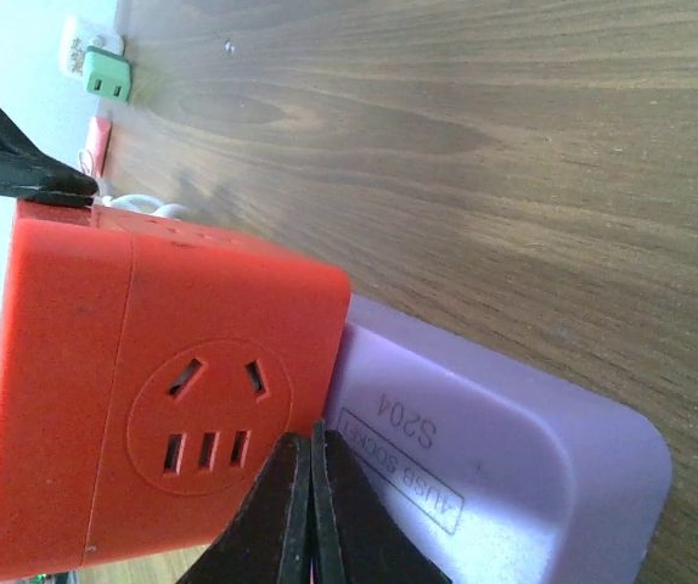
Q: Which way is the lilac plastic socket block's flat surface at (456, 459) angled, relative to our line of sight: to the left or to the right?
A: Left.
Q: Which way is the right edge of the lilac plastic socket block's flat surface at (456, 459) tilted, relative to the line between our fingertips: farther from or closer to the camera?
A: Closer.
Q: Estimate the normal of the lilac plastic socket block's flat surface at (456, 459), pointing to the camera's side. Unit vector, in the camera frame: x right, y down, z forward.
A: x=-0.73, y=-0.17, z=-0.66
